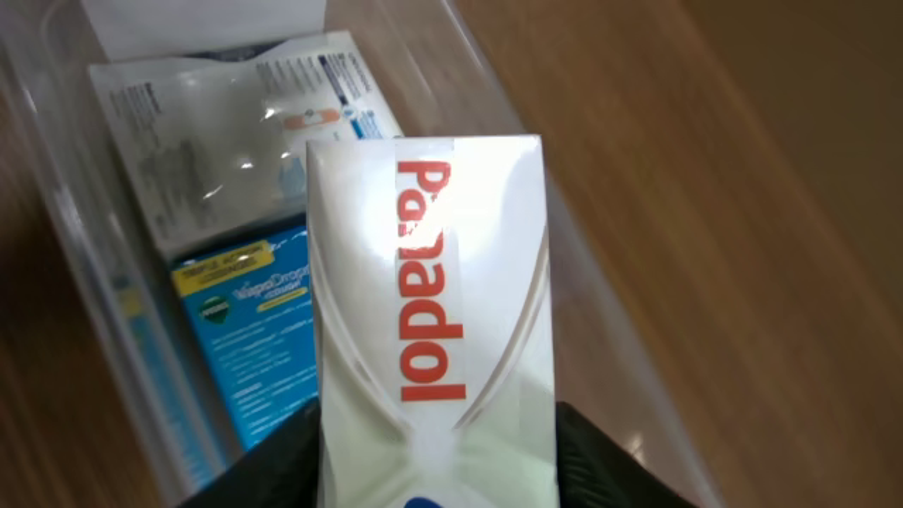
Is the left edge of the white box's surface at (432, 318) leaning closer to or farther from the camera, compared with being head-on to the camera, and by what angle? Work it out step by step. Normal (right, down, forward): x=0.09, y=-0.16, z=-0.98
Result: Closer to the camera by 3 degrees
